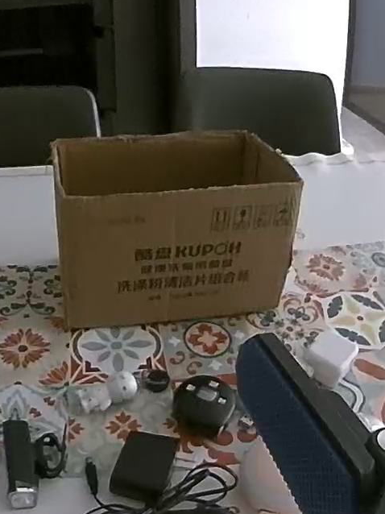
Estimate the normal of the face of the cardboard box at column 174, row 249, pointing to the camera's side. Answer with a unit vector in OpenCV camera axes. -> [0.26, 0.56, -0.79]
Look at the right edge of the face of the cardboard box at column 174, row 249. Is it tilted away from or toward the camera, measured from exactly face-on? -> Away from the camera
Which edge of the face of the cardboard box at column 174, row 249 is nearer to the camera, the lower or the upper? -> The upper edge
